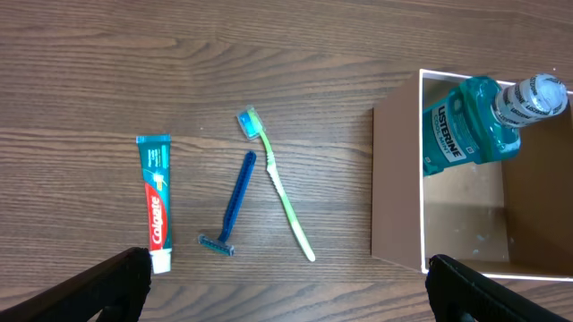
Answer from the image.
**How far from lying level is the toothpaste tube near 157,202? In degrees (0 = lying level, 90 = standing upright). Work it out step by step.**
Ends: upper 153,134; lower 163,272
Axis, lower to upper (right, down, forward): x=-0.18, y=-0.95, z=0.26
Up: x=0.14, y=-0.19, z=-0.97
Result: 6 deg.

